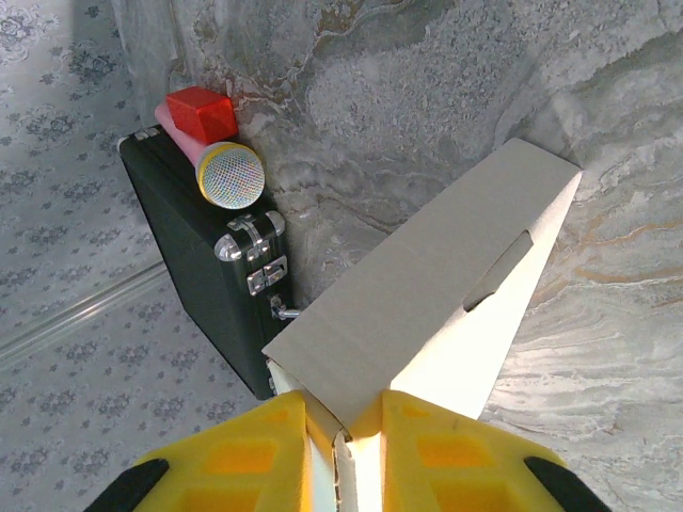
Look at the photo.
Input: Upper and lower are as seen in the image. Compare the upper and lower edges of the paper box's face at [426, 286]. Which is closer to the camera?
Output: lower
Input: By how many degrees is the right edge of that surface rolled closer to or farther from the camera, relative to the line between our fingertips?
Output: 3° farther
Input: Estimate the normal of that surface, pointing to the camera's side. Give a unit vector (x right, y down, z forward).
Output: x=0.03, y=-0.66, z=-0.75
